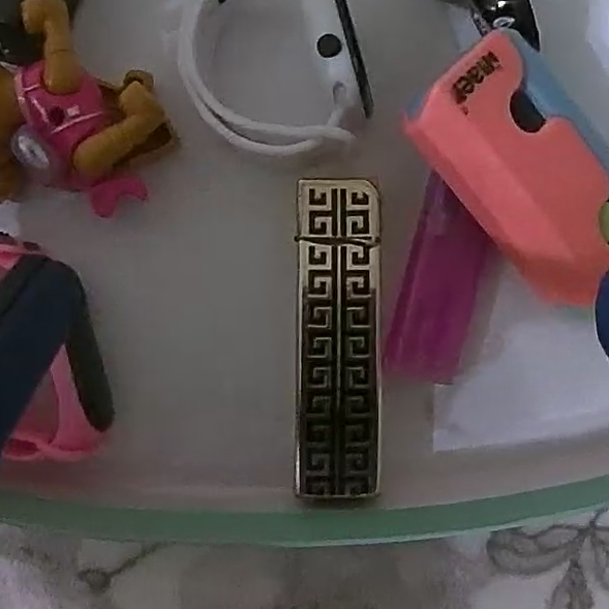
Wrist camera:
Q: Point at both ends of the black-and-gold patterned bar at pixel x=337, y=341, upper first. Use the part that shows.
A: x=342, y=177 and x=332, y=503
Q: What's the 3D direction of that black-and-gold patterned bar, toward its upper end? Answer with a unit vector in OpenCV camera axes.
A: (0.04, -1.00, 0.02)
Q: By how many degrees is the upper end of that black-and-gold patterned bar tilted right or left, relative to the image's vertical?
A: 2° right
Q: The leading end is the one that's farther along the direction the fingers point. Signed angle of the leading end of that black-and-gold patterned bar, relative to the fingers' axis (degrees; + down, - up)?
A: -53
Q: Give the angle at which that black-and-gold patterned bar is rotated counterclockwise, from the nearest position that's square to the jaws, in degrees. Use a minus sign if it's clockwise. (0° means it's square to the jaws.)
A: -2
